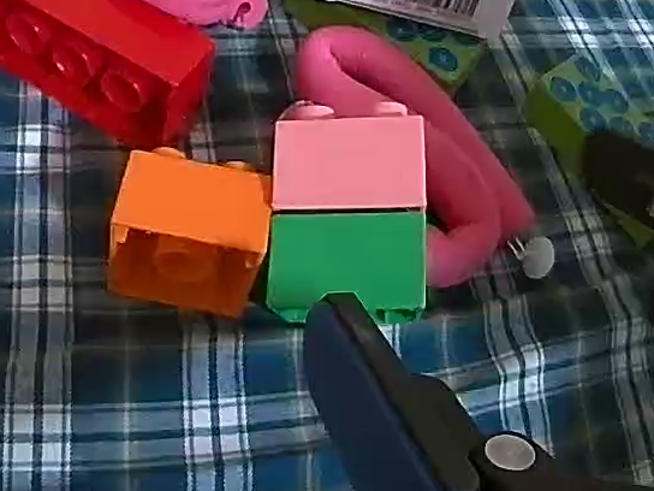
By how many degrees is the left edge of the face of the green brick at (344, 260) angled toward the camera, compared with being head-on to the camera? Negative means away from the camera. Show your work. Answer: Normal (right, down, forward): x=0.01, y=-0.14, z=-0.99
Result: 2
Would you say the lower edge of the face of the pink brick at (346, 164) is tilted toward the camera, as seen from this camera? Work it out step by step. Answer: Normal (right, down, forward): x=-0.02, y=-0.26, z=-0.97
Result: yes
